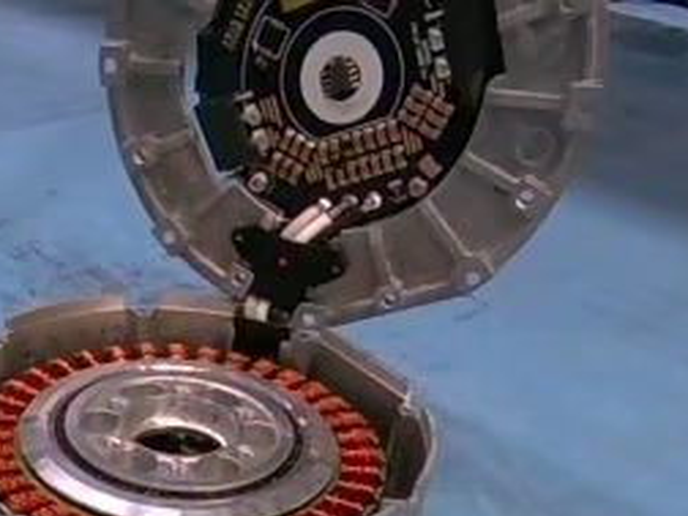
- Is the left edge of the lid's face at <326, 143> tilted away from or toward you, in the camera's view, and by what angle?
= 3° away
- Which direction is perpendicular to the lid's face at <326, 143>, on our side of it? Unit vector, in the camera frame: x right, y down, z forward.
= [-0.04, 0.18, -0.98]
